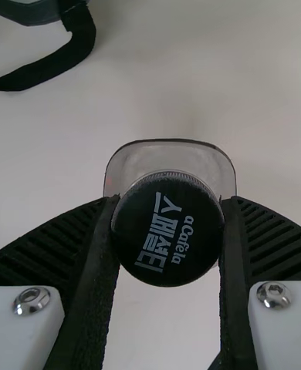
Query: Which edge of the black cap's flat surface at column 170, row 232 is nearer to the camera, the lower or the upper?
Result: Upper
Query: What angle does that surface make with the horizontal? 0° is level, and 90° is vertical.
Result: 19°
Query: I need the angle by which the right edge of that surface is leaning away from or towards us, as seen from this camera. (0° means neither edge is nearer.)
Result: Towards by 4°
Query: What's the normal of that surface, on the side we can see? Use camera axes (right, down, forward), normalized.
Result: [-0.12, 0.21, -0.97]
